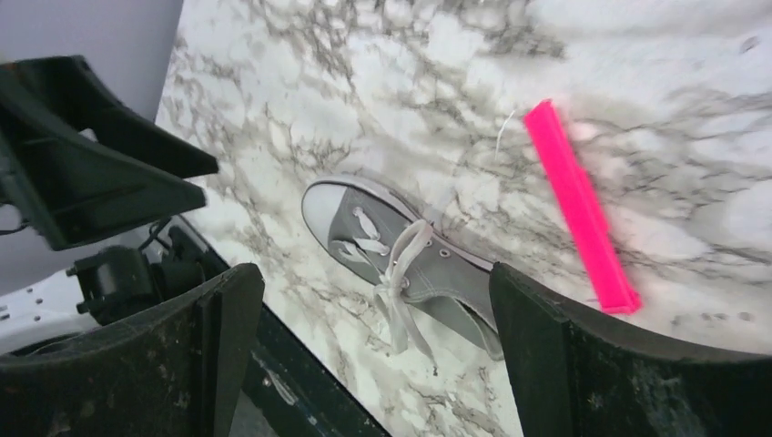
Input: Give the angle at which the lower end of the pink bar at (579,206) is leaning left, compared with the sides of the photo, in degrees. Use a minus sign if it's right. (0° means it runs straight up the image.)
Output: -23
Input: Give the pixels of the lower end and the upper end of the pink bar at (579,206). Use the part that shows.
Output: (624,314) and (535,105)
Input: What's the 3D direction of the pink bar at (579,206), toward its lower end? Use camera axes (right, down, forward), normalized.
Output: x=0.31, y=0.93, z=-0.20
